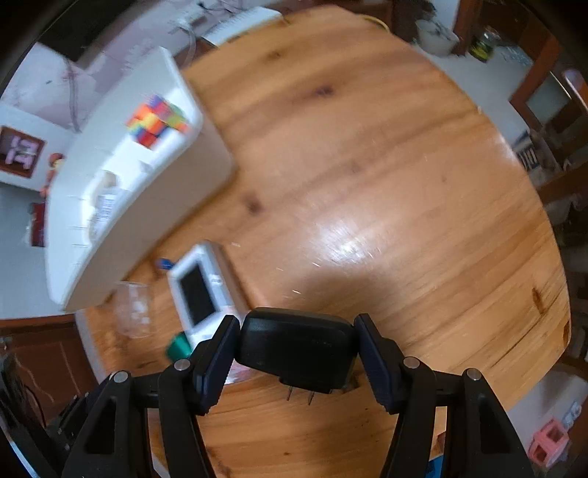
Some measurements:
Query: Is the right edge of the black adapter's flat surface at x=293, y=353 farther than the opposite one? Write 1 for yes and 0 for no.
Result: 0
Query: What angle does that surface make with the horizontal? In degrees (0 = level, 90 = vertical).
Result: 4°
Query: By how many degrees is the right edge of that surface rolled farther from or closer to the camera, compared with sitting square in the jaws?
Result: Closer by 11°
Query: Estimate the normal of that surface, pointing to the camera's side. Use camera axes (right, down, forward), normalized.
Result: [-0.21, -0.22, -0.95]
